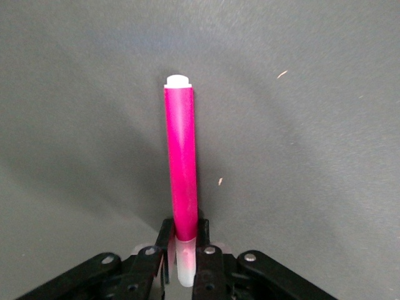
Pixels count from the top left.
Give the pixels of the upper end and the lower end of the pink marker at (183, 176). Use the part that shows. (178, 75) and (188, 286)
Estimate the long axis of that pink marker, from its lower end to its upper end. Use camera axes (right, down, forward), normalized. [-0.02, -0.96, -0.29]
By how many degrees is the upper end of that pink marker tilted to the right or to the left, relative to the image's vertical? 3 degrees to the left
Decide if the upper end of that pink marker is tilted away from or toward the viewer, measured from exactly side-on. Toward the viewer
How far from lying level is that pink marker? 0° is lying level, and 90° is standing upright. 2 degrees
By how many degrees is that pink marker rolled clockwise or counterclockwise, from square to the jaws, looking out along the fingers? 0 degrees
